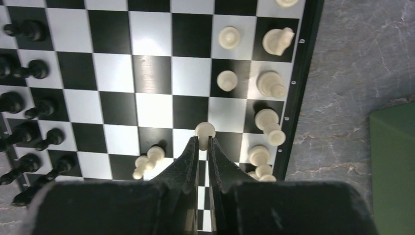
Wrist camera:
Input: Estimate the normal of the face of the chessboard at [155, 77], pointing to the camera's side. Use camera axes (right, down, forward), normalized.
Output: x=-0.05, y=0.37, z=-0.93
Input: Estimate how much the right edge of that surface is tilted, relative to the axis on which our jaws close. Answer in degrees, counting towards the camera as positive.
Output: 3
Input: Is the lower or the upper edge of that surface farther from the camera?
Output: lower
